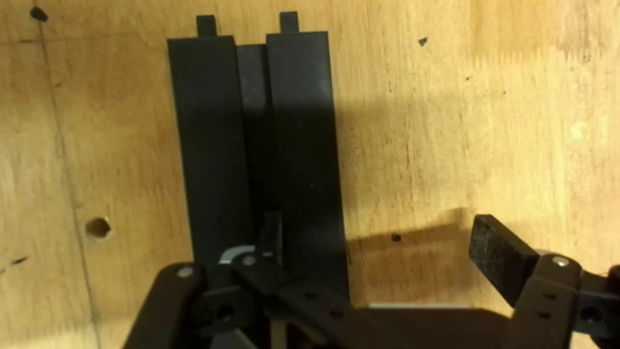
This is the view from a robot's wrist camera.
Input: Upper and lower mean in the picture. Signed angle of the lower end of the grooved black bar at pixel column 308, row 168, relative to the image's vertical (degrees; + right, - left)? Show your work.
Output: Ends: lower column 319, row 301; upper column 296, row 32
Result: 5
